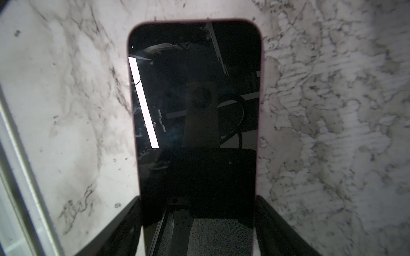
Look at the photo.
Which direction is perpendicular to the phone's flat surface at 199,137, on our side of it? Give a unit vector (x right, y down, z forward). (0.03, 0.16, -0.99)
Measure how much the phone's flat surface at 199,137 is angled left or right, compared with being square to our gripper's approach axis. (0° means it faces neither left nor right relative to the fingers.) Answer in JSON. {"direction": "left", "degrees": 1}
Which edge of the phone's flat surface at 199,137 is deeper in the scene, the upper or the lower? Lower
